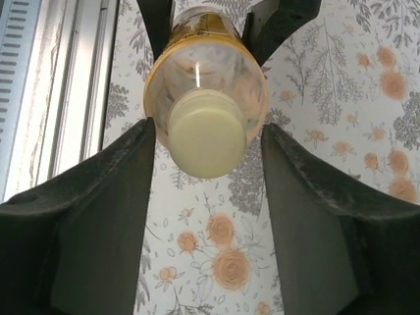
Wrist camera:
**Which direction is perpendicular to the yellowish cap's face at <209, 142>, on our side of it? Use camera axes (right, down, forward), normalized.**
[0.02, 0.47, -0.88]

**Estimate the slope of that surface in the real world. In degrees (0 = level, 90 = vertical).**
38 deg

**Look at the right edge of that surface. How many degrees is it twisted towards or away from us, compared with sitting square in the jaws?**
2 deg away

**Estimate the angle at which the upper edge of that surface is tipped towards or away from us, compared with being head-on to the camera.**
26 deg towards

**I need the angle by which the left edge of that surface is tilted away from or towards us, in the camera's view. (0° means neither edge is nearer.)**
1 deg towards

